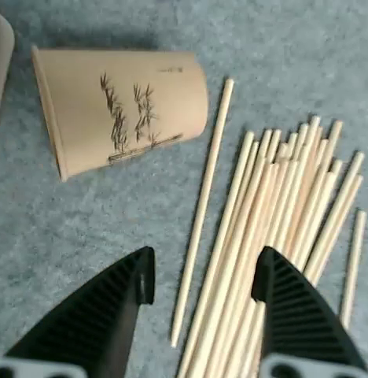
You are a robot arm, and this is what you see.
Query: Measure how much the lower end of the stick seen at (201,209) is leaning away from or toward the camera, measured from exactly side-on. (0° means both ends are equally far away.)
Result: toward the camera by 3°
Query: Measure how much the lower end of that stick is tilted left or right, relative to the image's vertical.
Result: left by 12°
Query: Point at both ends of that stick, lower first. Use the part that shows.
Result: (172,343) and (229,78)
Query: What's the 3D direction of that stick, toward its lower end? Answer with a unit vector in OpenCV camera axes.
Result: x=-0.21, y=0.97, z=-0.09
